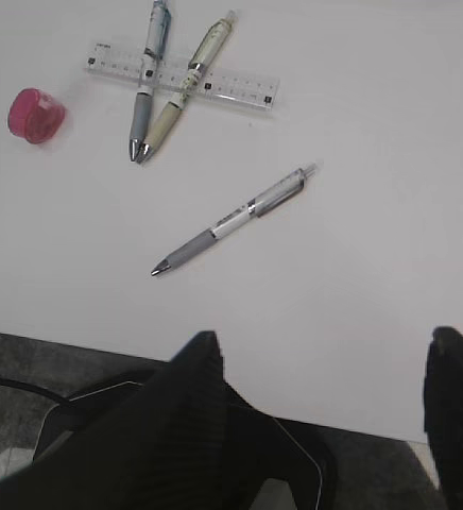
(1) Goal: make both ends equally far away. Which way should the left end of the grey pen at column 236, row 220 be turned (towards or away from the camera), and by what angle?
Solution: Turn it towards the camera by 3°
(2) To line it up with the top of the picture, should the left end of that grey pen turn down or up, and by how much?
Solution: Turn it up by 32°
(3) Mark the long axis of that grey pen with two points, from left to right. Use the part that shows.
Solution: column 151, row 274 and column 317, row 168
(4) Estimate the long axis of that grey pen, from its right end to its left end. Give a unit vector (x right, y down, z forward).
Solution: (-0.84, 0.54, 0.10)
